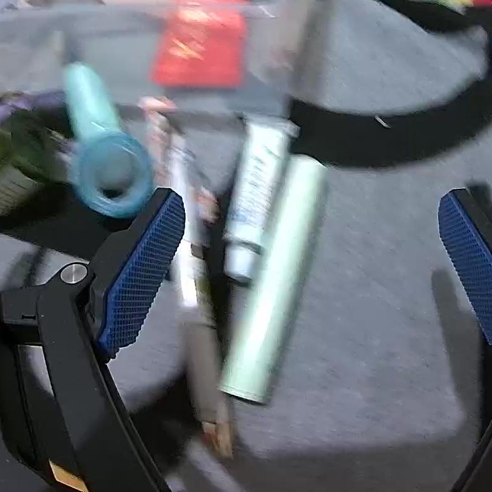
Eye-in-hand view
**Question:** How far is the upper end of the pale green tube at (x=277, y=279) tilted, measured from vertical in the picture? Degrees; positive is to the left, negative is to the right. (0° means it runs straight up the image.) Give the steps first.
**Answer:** Ends: upper (x=311, y=157); lower (x=242, y=398)
Result: -16

